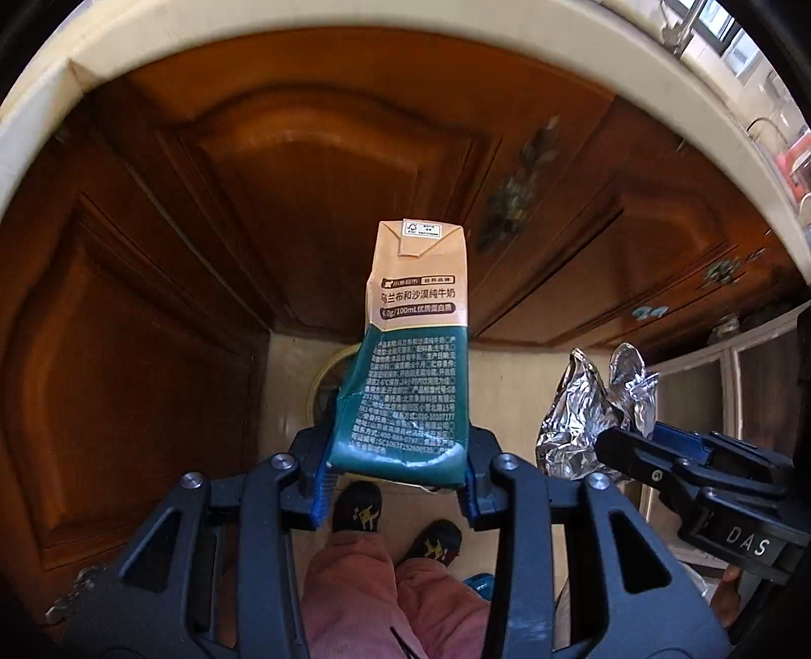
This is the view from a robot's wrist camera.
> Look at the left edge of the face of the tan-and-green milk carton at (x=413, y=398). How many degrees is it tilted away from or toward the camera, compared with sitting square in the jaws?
away by 7°
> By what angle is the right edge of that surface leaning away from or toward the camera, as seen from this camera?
toward by 4°
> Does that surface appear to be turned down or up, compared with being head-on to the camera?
up
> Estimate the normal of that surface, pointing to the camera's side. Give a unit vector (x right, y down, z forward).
[-0.10, -0.56, -0.82]
